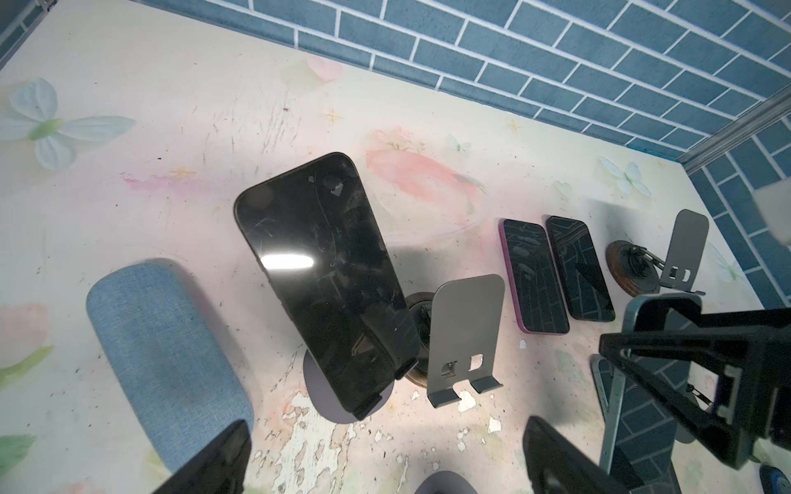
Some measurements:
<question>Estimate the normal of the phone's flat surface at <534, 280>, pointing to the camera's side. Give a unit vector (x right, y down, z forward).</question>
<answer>x=0.32, y=-0.45, z=-0.84</answer>
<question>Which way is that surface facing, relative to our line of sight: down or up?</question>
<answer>Up</answer>
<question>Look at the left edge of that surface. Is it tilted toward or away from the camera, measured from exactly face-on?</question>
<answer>Toward the camera</answer>
